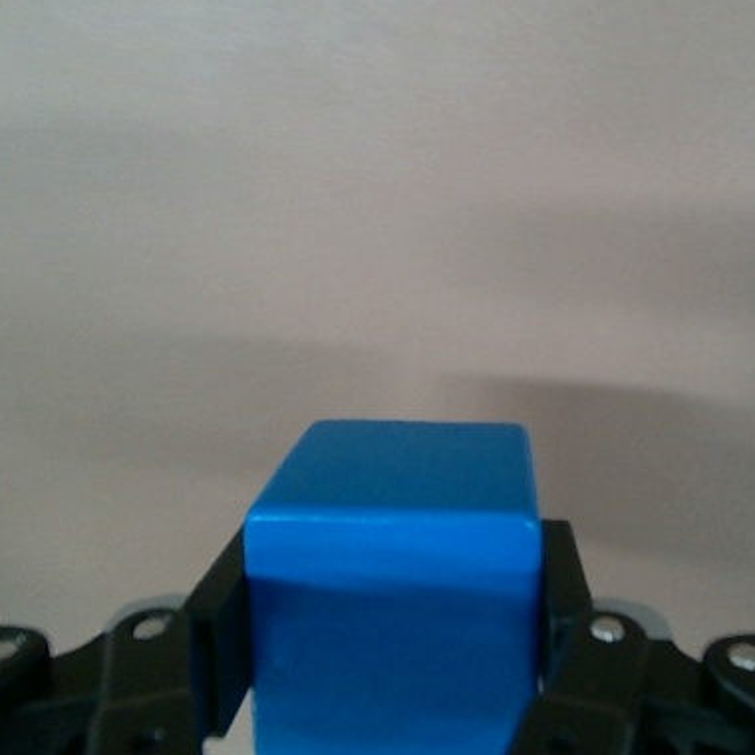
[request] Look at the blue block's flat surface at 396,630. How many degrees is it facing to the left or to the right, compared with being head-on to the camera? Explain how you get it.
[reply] Normal (right, down, forward): x=-0.13, y=0.25, z=-0.96
Result: 7° left
